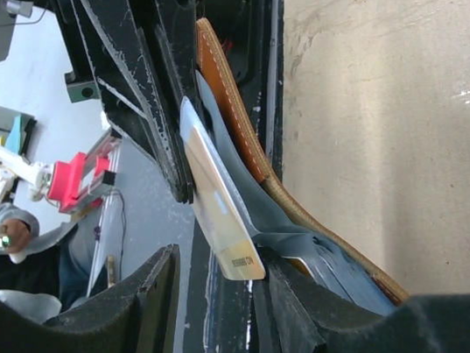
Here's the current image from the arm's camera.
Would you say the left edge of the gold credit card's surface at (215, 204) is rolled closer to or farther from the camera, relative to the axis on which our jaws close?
farther from the camera

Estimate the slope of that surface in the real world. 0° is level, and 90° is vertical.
34 degrees

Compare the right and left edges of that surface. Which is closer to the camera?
the right edge

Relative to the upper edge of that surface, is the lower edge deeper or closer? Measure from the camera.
deeper

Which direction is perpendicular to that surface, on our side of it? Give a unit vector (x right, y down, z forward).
[-0.88, 0.32, -0.35]

